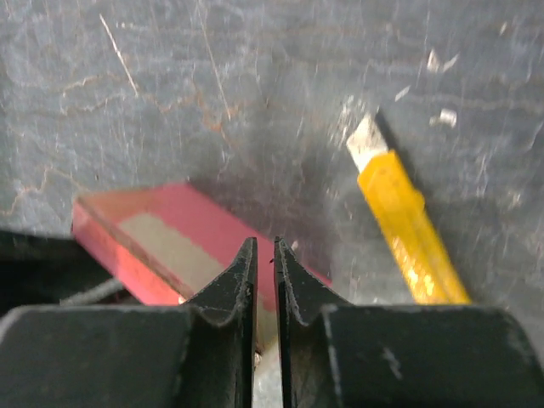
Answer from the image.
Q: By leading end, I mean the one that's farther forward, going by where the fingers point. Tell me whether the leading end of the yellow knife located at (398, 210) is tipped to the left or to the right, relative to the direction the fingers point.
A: left
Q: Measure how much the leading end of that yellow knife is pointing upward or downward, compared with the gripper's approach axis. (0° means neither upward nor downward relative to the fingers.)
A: up by 35°
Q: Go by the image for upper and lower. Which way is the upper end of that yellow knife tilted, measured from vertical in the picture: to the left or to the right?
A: left
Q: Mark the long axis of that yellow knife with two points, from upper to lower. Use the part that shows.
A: (354, 120) and (445, 310)
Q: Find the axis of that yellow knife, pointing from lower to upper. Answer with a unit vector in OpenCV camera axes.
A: x=-0.41, y=-0.91, z=0.07
